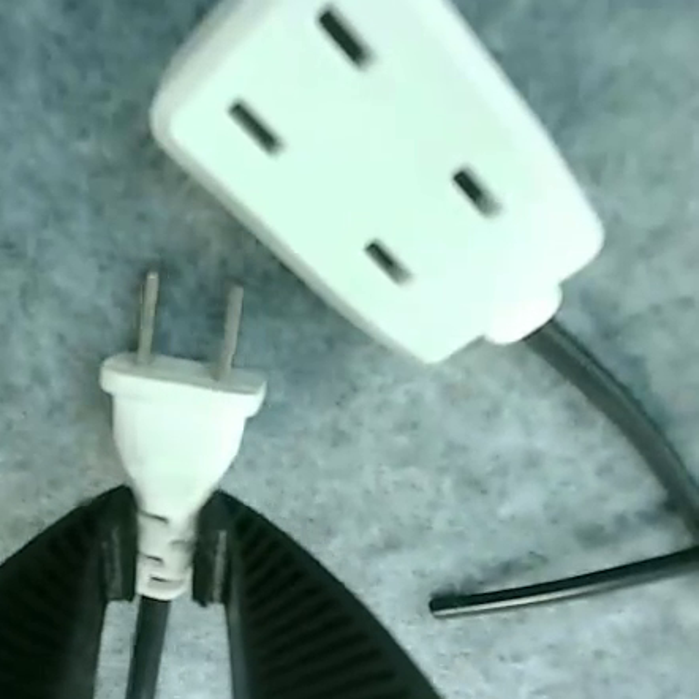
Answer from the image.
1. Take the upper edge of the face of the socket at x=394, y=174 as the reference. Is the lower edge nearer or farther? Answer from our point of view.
Farther.
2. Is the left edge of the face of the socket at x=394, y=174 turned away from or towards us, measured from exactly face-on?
Towards us.
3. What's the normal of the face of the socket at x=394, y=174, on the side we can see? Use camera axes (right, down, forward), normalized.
[0.10, 0.57, -0.82]
